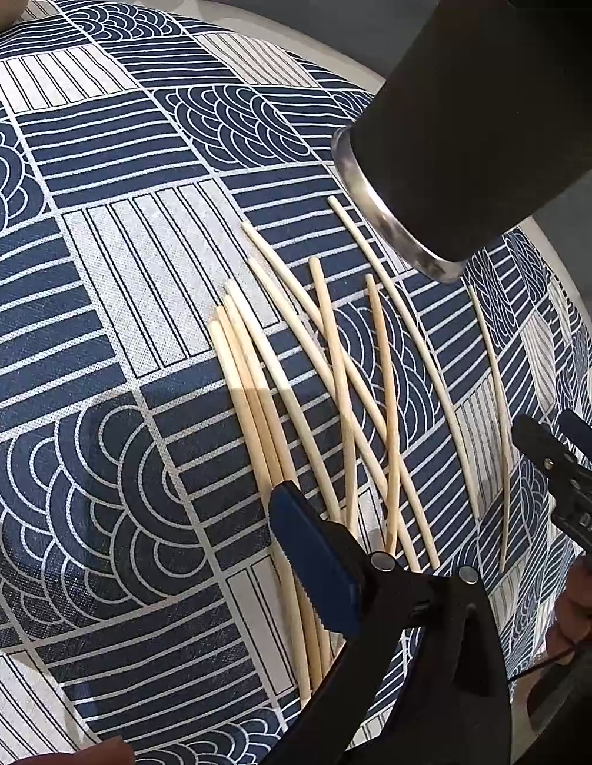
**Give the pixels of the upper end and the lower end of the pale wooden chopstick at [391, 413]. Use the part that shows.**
[368, 273] and [388, 554]

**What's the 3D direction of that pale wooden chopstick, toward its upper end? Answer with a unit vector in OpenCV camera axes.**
(-0.09, -0.98, 0.15)

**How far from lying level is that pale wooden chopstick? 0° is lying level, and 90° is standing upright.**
0°.

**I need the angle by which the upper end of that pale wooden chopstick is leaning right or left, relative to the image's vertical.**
4° left.

